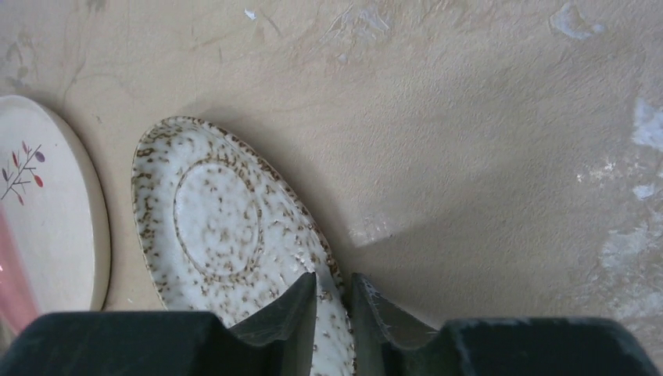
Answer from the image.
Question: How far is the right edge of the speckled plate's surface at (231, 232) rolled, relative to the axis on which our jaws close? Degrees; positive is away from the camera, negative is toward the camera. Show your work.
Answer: Normal (right, down, forward): [-0.48, 0.11, -0.87]
Line between the fingertips: [1.00, 0.00, 0.00]
Result: -28

